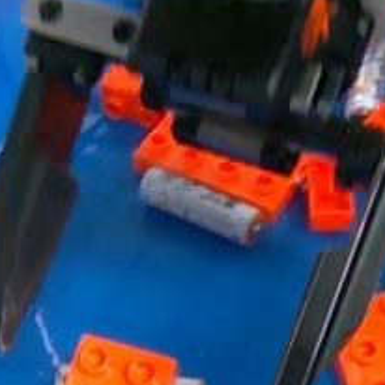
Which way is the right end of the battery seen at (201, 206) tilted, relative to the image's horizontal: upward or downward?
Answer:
Down.
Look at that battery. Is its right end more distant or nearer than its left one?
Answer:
Nearer.
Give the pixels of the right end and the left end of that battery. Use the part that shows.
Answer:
(260, 231) and (141, 181)
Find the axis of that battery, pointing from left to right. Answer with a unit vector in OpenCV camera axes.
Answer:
x=0.85, y=0.34, z=-0.41
